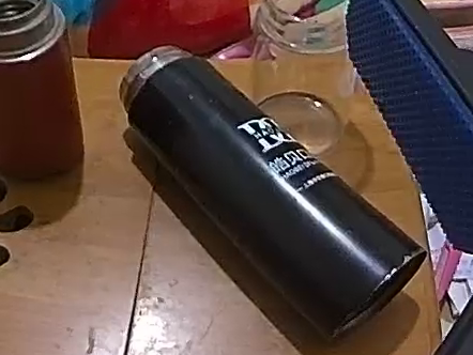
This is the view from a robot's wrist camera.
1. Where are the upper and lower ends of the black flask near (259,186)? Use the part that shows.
(139,58) and (380,307)
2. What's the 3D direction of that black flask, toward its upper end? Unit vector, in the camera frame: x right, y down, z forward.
(-0.60, -0.67, 0.44)
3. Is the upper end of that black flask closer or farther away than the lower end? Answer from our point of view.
farther away
